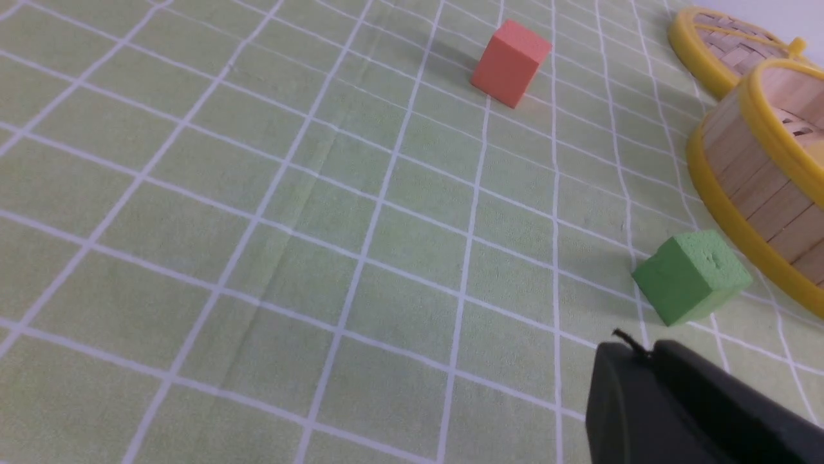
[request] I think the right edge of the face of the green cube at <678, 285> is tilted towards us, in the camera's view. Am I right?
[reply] Yes
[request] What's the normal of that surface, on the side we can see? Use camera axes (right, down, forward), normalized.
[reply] [-0.87, 0.12, -0.48]
